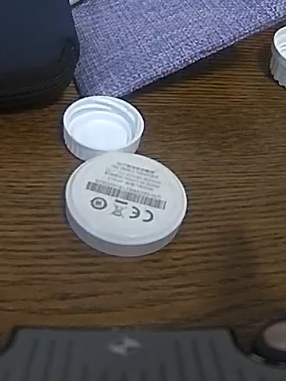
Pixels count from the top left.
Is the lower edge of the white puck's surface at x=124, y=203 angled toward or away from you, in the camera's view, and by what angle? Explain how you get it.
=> Normal (right, down, forward): [0.14, -0.60, -0.79]
Result: toward by 36 degrees
